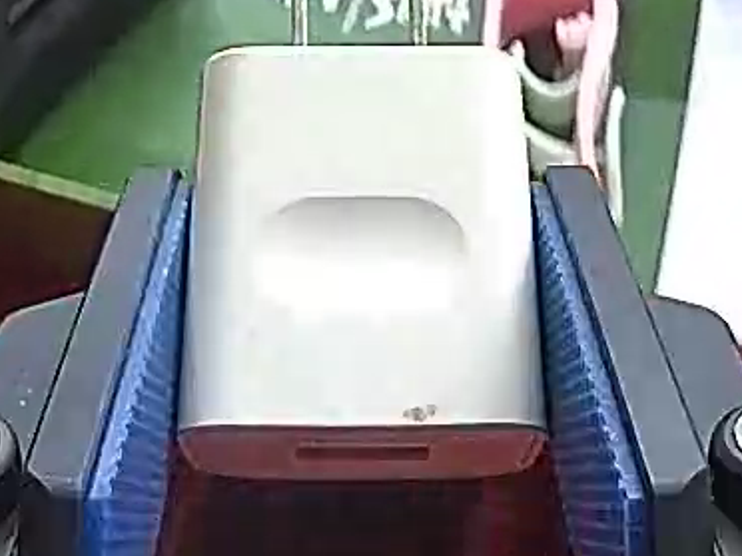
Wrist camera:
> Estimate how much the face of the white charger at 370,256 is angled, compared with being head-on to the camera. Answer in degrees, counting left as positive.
2
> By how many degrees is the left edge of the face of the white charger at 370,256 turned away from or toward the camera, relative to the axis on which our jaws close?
3° away from the camera
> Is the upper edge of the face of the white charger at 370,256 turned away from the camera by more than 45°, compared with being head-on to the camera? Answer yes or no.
No
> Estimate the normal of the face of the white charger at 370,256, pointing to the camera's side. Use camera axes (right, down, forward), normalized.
x=-0.03, y=-0.36, z=-0.93
